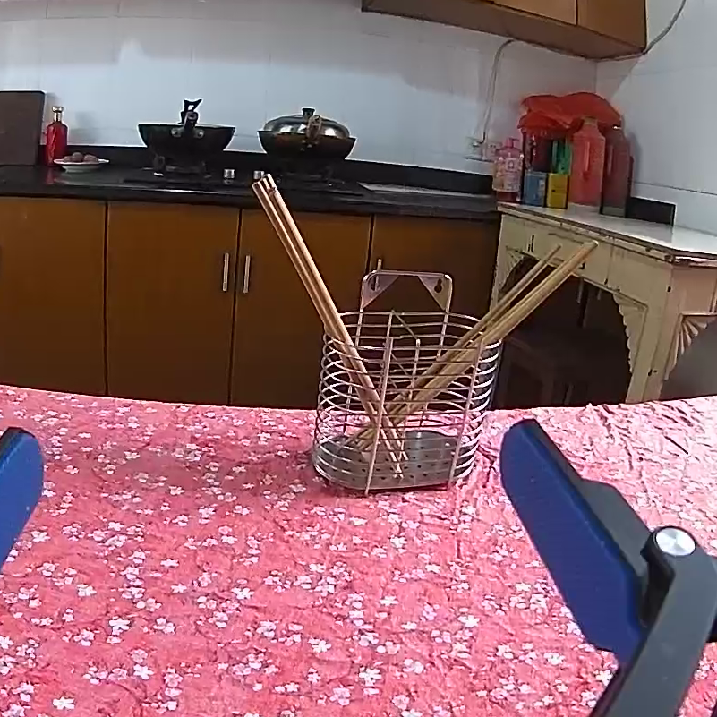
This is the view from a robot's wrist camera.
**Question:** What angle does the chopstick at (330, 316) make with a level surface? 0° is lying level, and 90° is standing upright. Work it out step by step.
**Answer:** Ends: lower (399, 458); upper (259, 174)
Axis, upper to lower (right, down, forward): x=0.42, y=0.86, z=0.28
Up: x=0.13, y=-0.93, z=-0.35
Result: 57 degrees.

